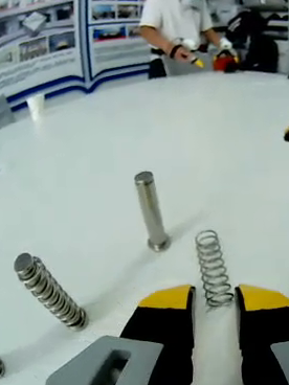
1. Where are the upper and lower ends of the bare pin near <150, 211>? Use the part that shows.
<141, 171> and <161, 250>
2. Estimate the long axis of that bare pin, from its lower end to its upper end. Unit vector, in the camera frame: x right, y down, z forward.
[-0.19, -0.80, -0.57]
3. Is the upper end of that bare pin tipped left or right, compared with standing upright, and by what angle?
left by 1 degree
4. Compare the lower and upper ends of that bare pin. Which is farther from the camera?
the lower end
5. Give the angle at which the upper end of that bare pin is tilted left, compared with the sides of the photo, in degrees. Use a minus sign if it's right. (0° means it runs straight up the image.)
14
